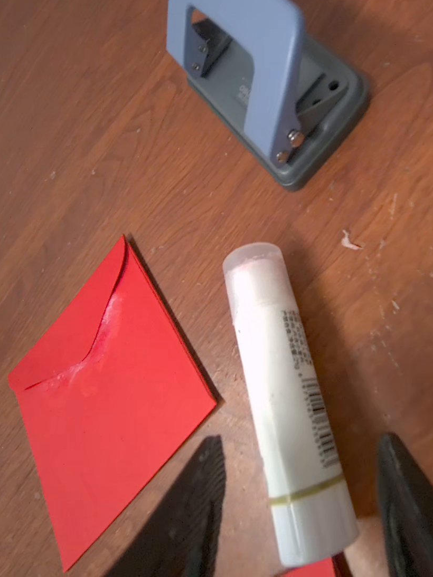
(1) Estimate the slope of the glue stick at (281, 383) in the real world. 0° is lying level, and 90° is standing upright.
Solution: 3 degrees.
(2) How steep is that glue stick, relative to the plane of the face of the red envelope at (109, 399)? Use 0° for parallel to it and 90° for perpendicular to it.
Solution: 1 degree.
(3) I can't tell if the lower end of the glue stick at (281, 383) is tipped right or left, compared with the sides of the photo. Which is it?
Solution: Right.
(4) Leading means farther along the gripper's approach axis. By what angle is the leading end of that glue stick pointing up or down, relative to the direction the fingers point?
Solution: Up by 43 degrees.
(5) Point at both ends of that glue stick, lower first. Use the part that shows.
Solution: (323, 559) and (249, 244)
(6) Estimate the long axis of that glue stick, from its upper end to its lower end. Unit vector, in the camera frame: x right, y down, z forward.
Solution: x=0.20, y=0.93, z=-0.32
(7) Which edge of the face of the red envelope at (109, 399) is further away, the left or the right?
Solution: Left.
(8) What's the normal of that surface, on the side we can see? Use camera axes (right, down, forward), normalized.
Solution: x=-0.61, y=-0.16, z=-0.77
